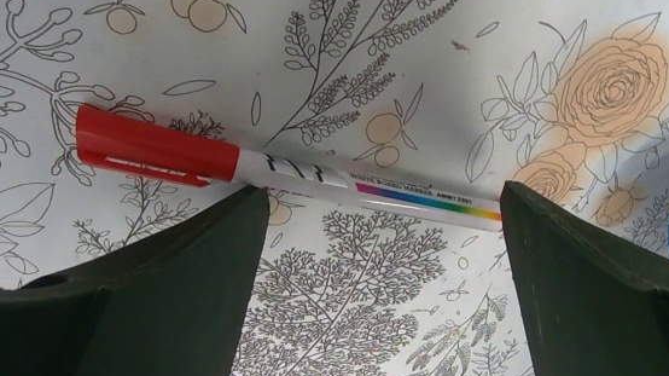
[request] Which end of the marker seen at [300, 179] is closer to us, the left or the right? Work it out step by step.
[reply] Ends: right [502, 216]; left [71, 135]
Axis, left to right (right, down, forward): [0.94, 0.18, 0.28]
Result: the left end
